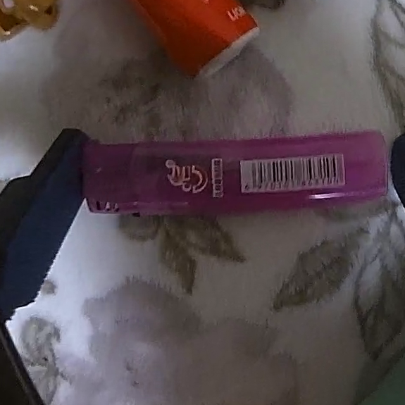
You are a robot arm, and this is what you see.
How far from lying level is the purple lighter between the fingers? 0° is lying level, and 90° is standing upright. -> 2 degrees
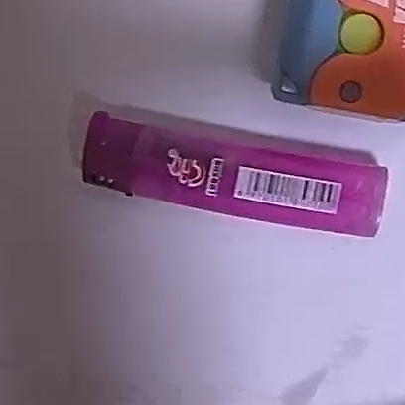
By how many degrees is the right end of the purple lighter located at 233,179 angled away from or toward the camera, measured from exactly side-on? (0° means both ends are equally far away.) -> 6 degrees toward
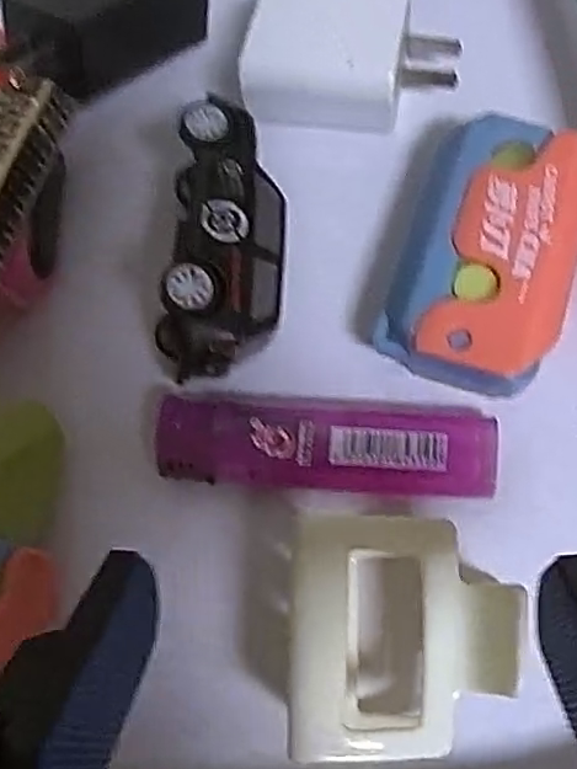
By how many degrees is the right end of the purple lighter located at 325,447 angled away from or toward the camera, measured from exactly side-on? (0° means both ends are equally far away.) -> 7 degrees toward
